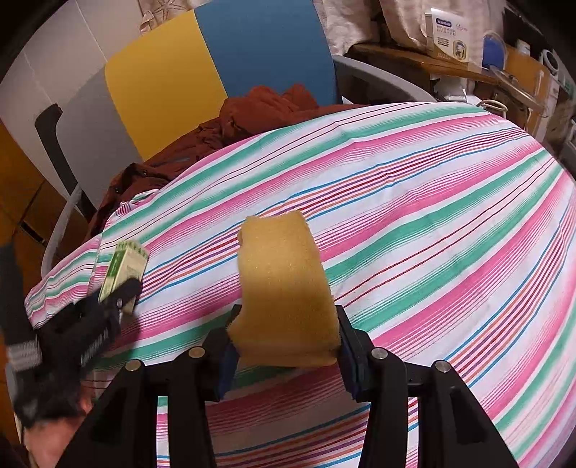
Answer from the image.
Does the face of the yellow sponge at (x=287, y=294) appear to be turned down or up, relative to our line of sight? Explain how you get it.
Normal (right, down, forward): [0.02, -0.58, -0.81]
Result: up
